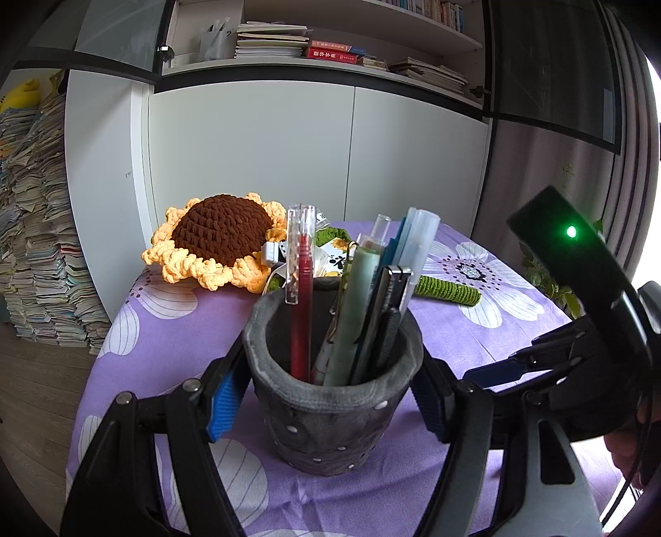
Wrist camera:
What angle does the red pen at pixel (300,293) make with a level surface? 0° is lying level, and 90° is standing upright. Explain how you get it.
Ends: lower (301,382); upper (301,204)
Axis, upper to lower (right, down, forward): [-0.01, 1.00, 0.02]
Up: [0.07, -0.86, -0.50]
Result: 61 degrees
